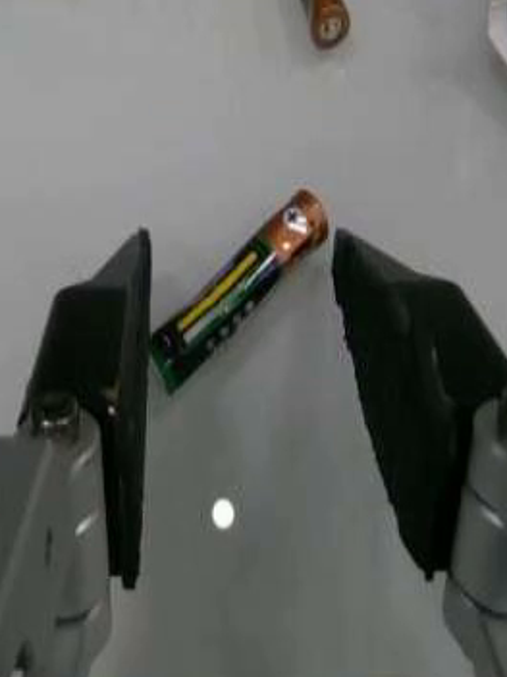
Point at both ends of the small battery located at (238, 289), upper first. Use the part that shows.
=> (320, 203) and (157, 373)
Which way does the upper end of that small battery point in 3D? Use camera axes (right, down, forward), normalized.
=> x=0.73, y=-0.60, z=0.33
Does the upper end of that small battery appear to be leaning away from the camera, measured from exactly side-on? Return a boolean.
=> true
